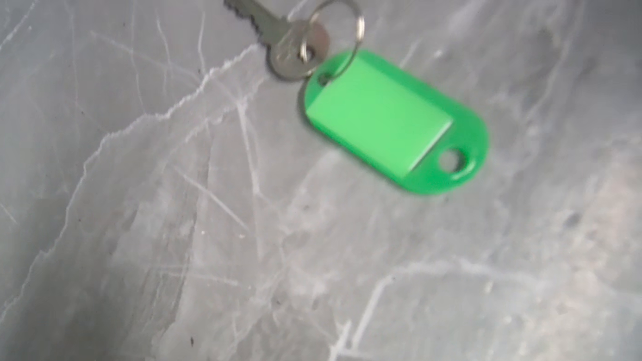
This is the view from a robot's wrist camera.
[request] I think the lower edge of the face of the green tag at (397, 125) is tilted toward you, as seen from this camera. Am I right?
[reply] Yes.
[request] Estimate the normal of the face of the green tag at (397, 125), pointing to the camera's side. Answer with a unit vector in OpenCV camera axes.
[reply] x=0.10, y=-0.27, z=-0.96
